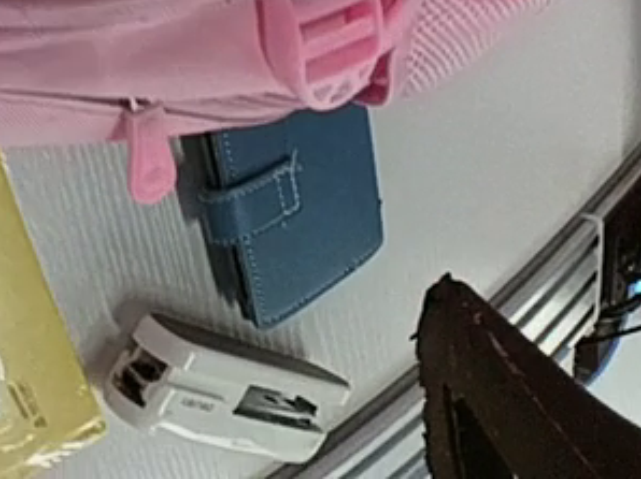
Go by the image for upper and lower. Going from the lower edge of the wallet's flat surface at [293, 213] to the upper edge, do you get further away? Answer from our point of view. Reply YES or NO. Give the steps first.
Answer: Normal (right, down, forward): (0.71, 0.28, -0.65)
Result: NO
